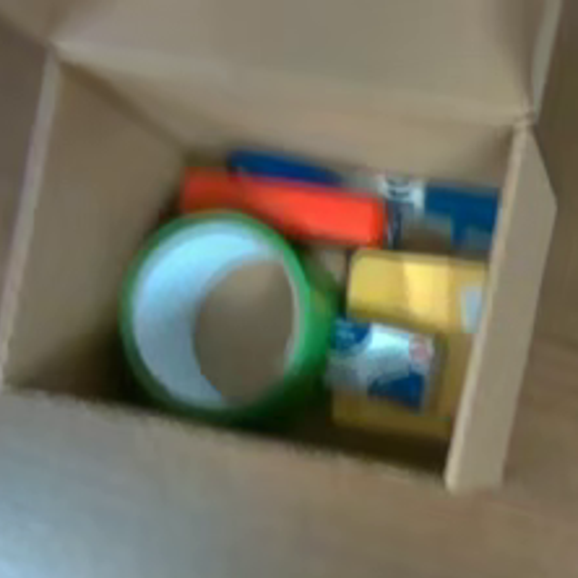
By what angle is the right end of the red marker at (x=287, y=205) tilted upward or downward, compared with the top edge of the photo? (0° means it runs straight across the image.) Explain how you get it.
Ends: right (x=386, y=228); left (x=180, y=180)
Result: 13° down
